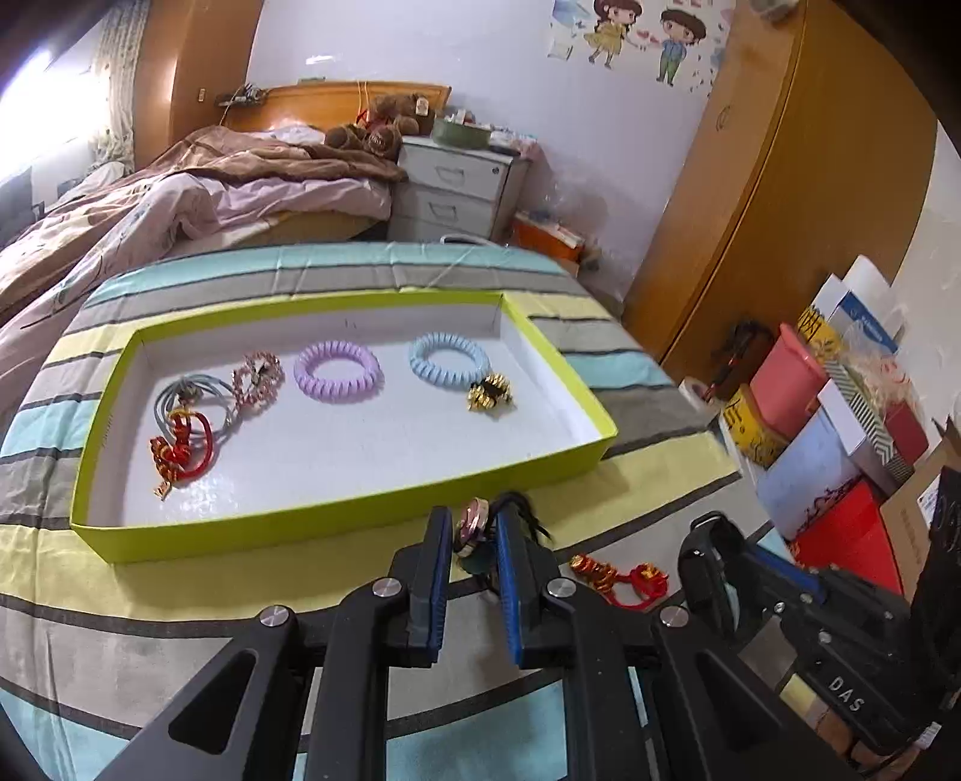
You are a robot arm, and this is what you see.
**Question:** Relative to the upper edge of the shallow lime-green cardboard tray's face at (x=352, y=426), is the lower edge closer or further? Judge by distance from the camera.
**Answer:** closer

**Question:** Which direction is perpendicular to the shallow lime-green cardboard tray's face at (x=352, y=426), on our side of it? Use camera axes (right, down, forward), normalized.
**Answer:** x=0.24, y=-0.73, z=-0.64

